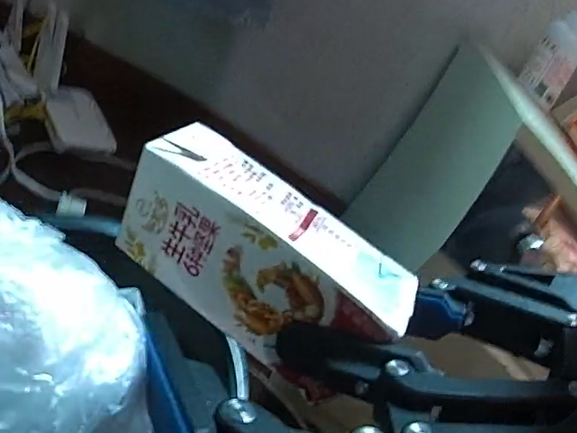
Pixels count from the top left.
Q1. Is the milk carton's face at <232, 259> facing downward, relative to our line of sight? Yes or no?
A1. yes

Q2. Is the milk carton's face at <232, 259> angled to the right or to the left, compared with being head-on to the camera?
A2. left

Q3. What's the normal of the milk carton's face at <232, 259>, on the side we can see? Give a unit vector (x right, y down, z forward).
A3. (-0.35, 0.41, -0.84)

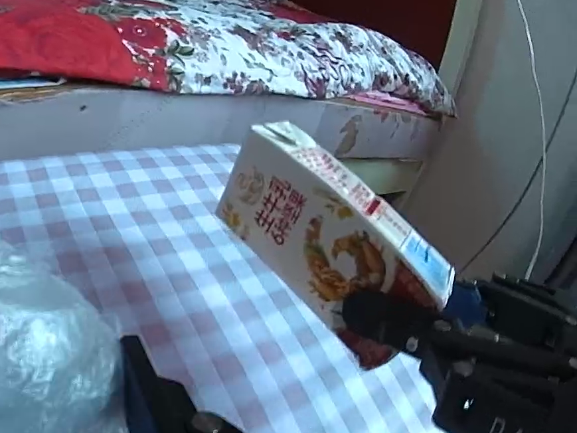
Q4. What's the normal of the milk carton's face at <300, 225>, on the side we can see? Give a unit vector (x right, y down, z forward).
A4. (-0.45, 0.27, -0.85)

